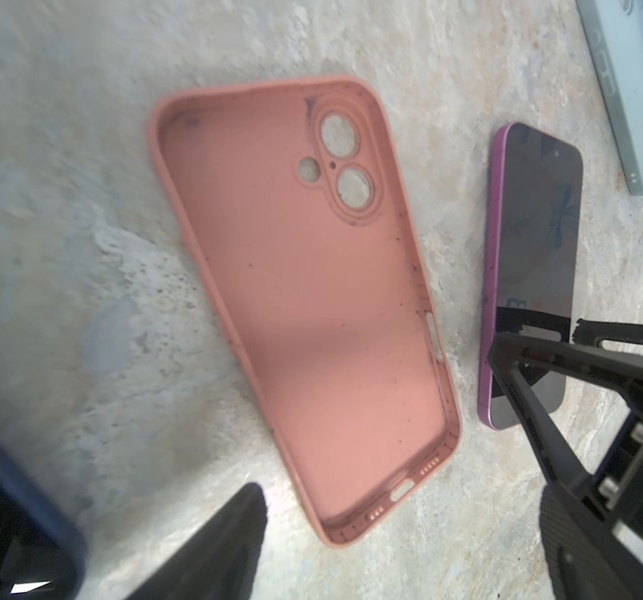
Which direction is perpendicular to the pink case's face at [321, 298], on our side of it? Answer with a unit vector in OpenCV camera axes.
x=0.35, y=0.05, z=-0.94
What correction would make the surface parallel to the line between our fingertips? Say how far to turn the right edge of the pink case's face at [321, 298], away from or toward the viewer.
Turn it 33 degrees toward the viewer.
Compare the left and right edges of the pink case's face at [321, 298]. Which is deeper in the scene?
Right.
